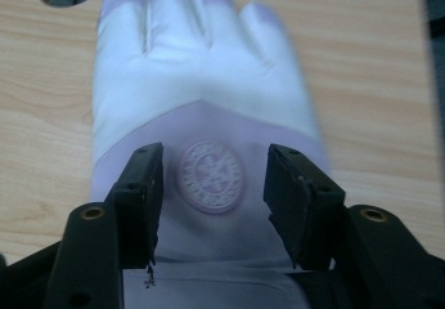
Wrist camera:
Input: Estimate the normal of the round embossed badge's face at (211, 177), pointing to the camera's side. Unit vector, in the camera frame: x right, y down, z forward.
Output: [0.17, -0.17, -0.97]
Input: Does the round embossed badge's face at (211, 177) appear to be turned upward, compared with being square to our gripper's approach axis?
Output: Yes
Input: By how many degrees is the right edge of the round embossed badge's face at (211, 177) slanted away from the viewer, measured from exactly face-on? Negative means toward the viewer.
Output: 8
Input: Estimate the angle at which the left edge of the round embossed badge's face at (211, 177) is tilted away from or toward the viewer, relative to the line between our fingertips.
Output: 2 degrees toward the viewer
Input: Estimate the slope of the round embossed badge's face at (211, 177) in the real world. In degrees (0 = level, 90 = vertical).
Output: 15 degrees
